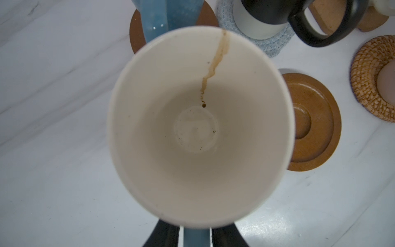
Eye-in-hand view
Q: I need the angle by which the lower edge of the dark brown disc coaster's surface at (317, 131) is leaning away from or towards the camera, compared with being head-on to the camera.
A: towards the camera by 2 degrees
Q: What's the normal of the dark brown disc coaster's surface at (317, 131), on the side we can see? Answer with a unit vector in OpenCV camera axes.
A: x=0.00, y=-0.07, z=-1.00
